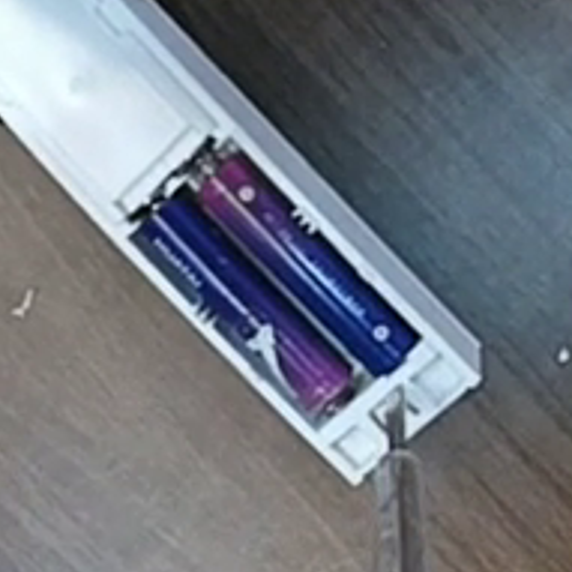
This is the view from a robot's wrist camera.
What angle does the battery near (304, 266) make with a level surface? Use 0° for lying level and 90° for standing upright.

2 degrees

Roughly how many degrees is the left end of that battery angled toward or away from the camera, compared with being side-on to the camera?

2 degrees toward

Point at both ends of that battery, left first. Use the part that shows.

(205, 168) and (403, 363)

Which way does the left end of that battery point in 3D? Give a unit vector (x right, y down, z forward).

[-0.71, -0.70, -0.04]

